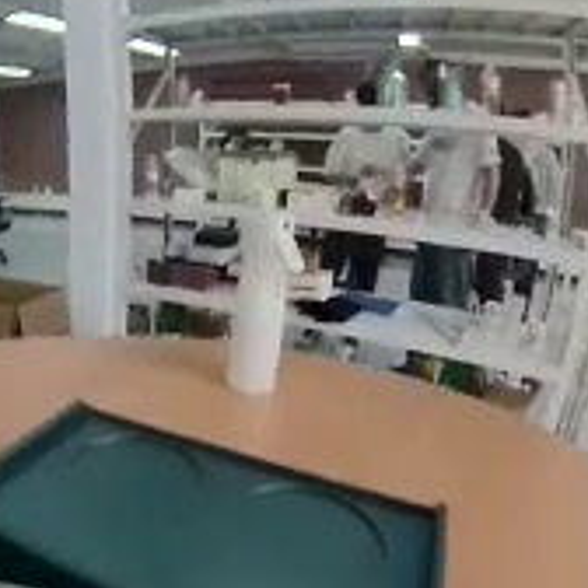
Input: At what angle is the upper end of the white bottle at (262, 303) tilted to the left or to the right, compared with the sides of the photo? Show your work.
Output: Ends: upper (272, 212); lower (247, 392)
Result: to the right by 8°
